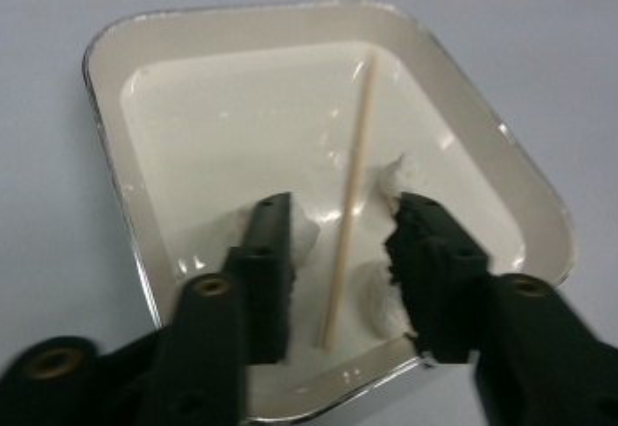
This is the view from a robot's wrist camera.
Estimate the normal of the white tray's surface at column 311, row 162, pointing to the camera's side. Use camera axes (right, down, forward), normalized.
(0.22, -0.47, -0.85)
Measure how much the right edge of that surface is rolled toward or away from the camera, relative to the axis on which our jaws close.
Away by 13 degrees.
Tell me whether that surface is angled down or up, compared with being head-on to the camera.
Up.
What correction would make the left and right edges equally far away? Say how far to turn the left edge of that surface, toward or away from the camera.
Turn it away from the camera by 16 degrees.
